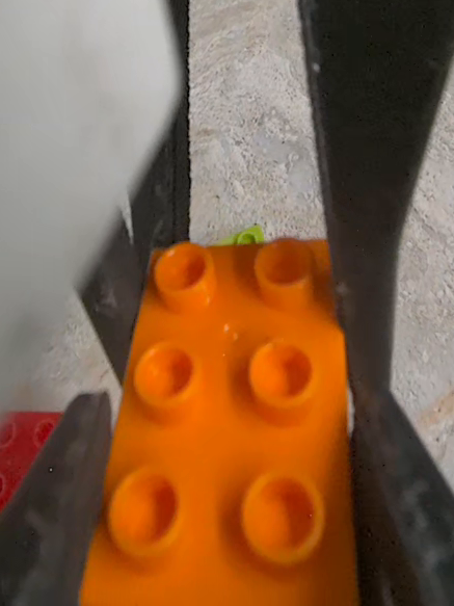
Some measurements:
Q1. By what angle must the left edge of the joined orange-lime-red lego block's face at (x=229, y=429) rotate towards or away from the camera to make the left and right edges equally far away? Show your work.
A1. Normal (right, down, forward): x=-0.01, y=-0.49, z=-0.87
Result: turn it towards the camera by 1 deg

